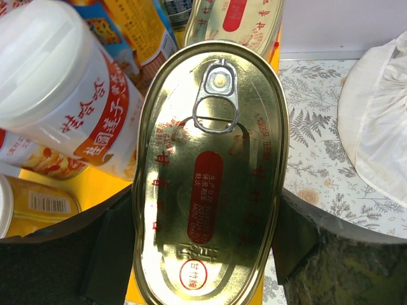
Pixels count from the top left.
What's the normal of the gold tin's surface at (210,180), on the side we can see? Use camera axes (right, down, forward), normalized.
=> (-0.12, 0.03, -0.99)
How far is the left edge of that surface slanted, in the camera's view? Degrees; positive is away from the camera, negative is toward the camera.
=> 5
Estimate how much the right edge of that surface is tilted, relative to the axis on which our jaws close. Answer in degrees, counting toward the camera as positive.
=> 6
